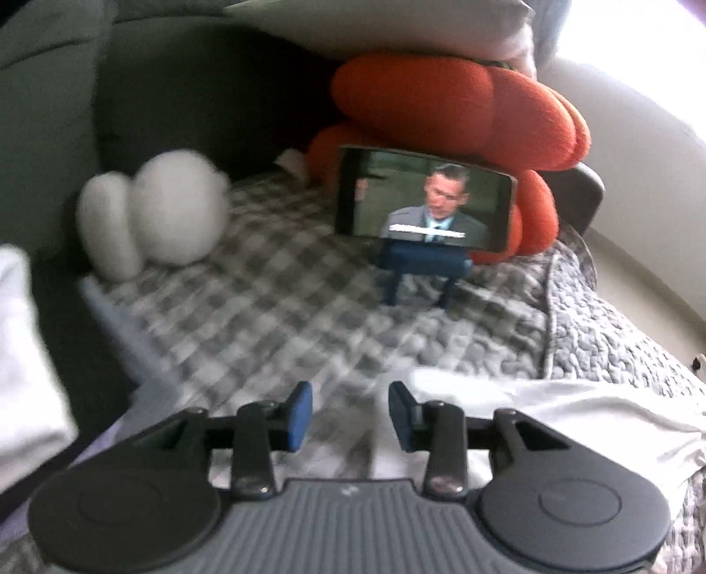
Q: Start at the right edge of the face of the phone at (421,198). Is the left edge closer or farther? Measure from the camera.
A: Closer
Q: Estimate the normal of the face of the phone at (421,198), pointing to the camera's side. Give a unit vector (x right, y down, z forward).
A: x=0.12, y=0.22, z=-0.97
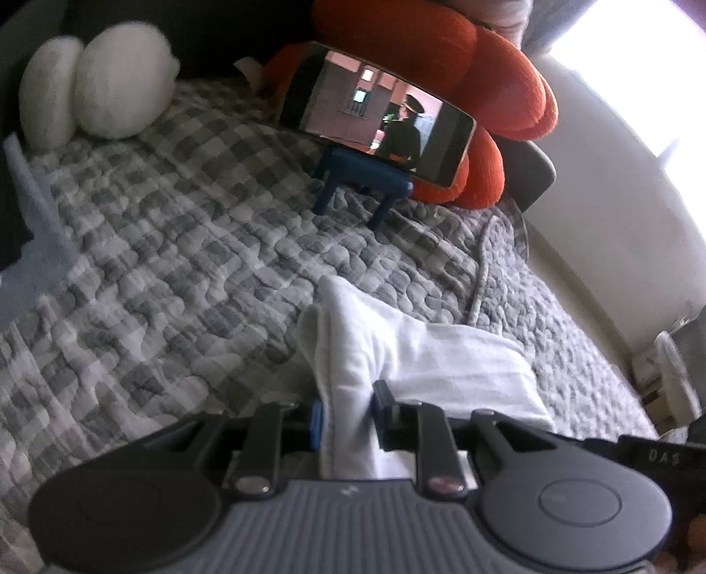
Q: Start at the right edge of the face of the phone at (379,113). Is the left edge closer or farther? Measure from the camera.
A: Closer
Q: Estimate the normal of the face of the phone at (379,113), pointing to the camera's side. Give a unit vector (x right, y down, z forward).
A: x=0.30, y=0.40, z=-0.87
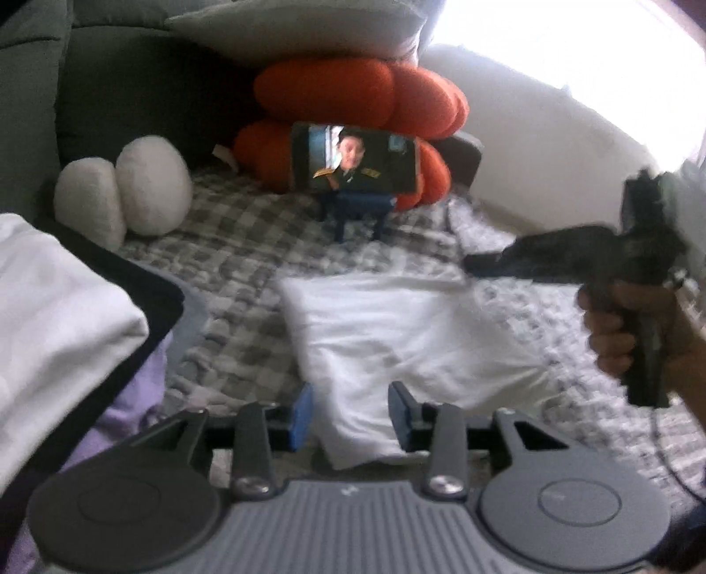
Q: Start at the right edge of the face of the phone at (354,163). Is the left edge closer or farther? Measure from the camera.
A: Closer
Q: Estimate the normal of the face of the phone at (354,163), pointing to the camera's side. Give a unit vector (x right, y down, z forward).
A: x=0.47, y=0.16, z=-0.87
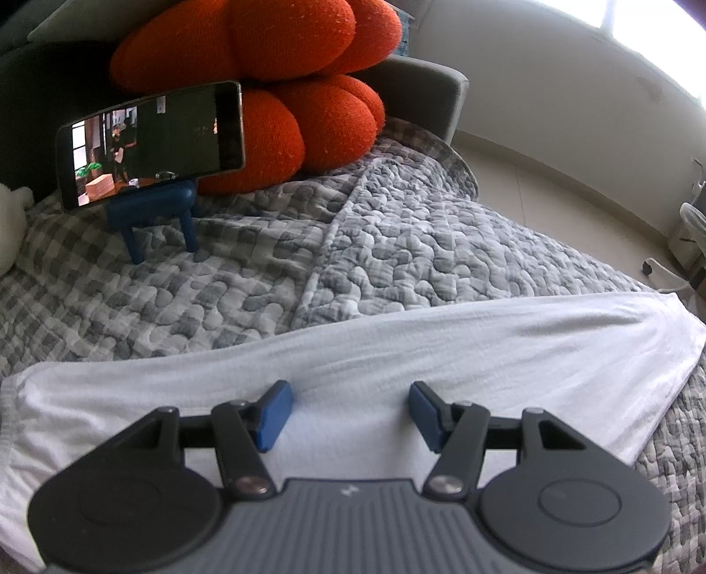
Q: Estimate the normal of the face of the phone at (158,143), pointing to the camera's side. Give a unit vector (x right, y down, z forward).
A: x=0.33, y=0.29, z=-0.90
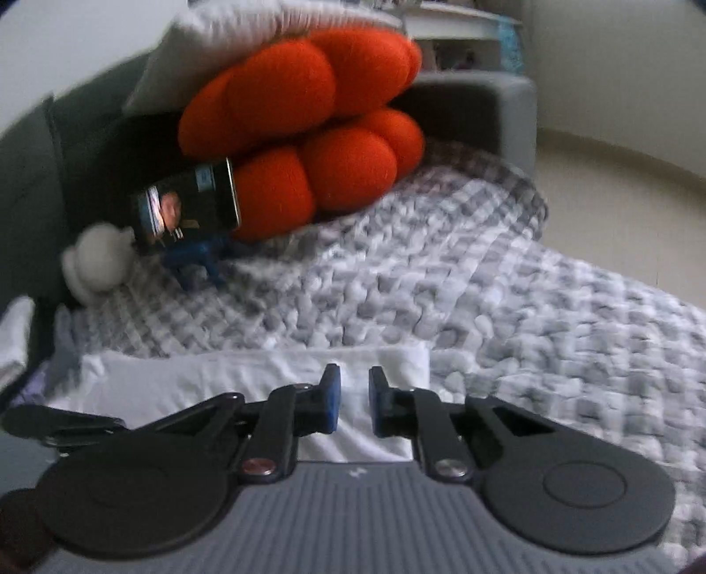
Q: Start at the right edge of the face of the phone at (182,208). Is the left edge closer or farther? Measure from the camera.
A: Farther
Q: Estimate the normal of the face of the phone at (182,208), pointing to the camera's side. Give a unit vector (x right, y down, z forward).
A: x=-0.18, y=0.24, z=-0.95
